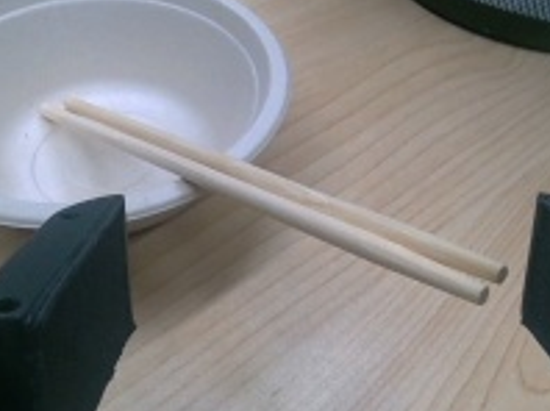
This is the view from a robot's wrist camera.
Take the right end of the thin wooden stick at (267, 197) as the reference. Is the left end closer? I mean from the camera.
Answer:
No
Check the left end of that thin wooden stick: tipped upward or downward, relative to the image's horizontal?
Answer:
Up
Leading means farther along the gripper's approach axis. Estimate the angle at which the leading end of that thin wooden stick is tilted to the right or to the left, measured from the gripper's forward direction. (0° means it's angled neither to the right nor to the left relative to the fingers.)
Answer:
Left by 53°
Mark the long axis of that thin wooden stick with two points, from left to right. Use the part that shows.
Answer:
(46, 99) and (487, 295)
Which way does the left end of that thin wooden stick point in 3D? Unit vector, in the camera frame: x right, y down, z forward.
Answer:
[-0.79, -0.36, 0.49]
